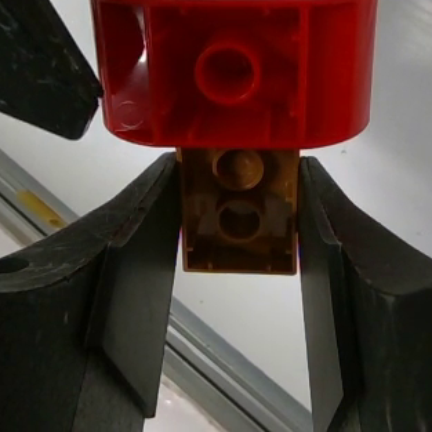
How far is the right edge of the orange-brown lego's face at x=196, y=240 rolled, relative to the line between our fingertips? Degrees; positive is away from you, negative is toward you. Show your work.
Normal (right, down, forward): [-0.10, 0.51, -0.85]
Line between the fingertips: [1.00, 0.01, -0.09]
Result: -1

